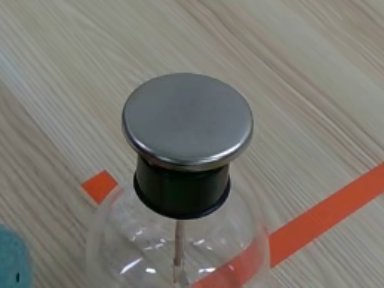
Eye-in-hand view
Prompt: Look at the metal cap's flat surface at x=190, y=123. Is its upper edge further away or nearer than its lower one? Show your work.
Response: Normal (right, down, forward): (0.02, -0.67, -0.74)
Result: further away

